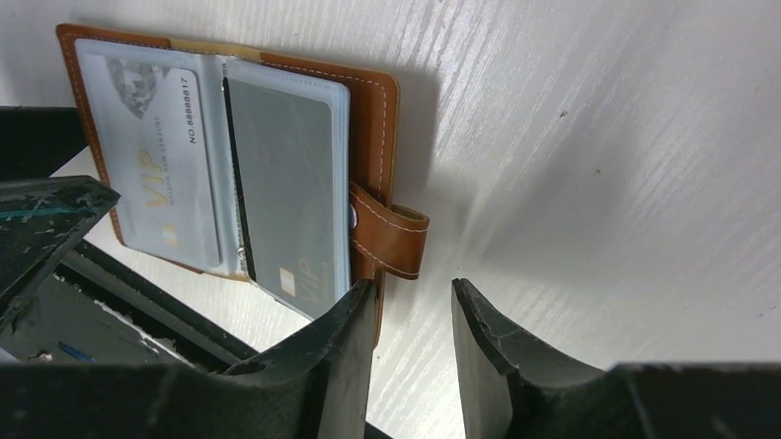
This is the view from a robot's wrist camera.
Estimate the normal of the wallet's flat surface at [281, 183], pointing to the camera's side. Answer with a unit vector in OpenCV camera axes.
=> (-0.53, 0.35, -0.77)
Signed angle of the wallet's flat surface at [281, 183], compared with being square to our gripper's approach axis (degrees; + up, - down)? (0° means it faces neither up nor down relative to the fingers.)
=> 25
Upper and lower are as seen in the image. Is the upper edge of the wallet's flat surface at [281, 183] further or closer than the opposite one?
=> closer
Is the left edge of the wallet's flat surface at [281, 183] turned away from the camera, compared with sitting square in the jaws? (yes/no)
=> yes
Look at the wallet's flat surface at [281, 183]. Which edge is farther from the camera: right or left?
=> left
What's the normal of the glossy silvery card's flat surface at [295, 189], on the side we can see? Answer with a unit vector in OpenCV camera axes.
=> (-0.57, 0.33, -0.76)
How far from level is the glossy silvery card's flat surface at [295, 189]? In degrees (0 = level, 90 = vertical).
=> 11 deg
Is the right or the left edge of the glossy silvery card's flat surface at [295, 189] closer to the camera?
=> right
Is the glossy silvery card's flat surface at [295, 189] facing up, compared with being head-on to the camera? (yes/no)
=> no
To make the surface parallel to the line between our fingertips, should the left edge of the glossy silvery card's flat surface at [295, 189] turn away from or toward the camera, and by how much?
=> turn it 31 deg toward the camera
